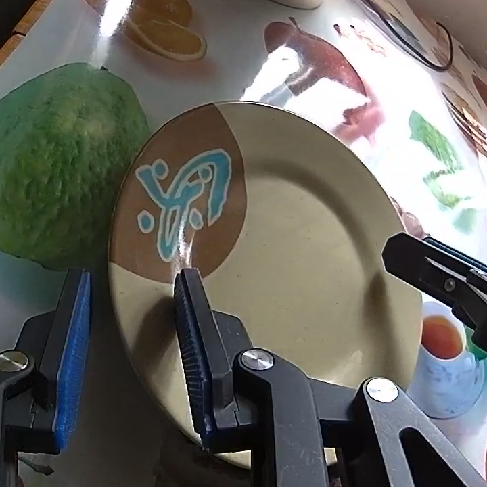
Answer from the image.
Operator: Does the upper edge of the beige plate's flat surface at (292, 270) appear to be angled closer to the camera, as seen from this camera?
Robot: No.
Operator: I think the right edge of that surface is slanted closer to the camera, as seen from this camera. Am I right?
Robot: No.
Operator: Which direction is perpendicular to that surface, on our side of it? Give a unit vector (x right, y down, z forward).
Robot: x=0.46, y=-0.29, z=-0.84
